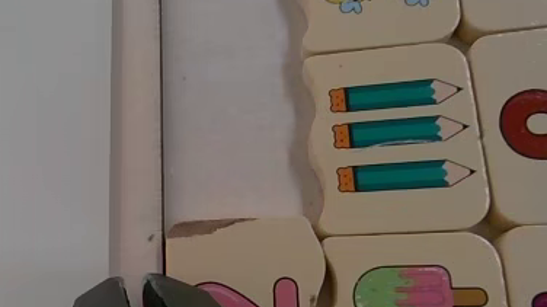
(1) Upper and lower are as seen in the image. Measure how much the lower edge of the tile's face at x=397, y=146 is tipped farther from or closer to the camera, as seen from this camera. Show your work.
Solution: Normal (right, down, forward): x=0.03, y=-0.37, z=-0.93
Result: 22 degrees closer
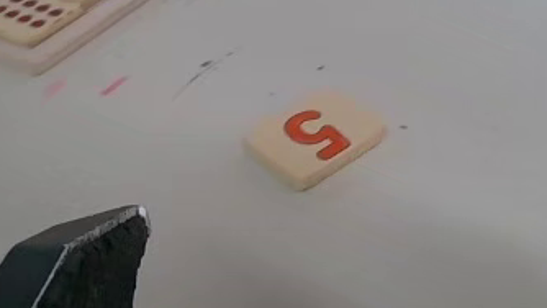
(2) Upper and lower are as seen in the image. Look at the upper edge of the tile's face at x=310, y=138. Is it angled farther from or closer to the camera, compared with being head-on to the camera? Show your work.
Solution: Normal (right, down, forward): x=-0.05, y=-0.77, z=-0.64
Result: farther
